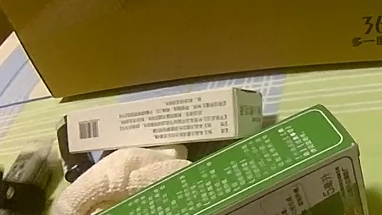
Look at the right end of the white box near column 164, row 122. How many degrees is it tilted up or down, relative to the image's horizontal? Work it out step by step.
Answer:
Ends: right column 262, row 109; left column 67, row 136
Result: 8° up
